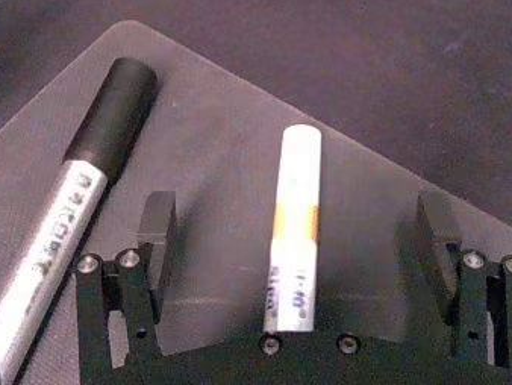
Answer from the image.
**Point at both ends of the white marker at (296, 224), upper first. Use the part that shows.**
(304, 124) and (286, 334)

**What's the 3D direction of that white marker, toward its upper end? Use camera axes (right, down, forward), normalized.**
(0.12, -0.87, 0.47)

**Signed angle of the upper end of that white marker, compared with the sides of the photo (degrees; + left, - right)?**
-5

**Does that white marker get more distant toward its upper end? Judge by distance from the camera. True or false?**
true

